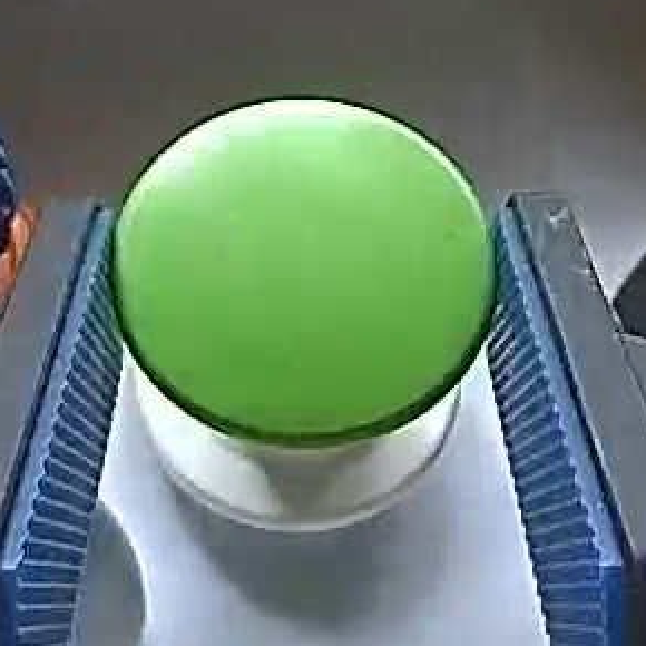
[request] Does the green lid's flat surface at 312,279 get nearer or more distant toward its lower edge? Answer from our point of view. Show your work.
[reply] Normal (right, down, forward): x=0.08, y=-0.28, z=-0.96
Result: nearer
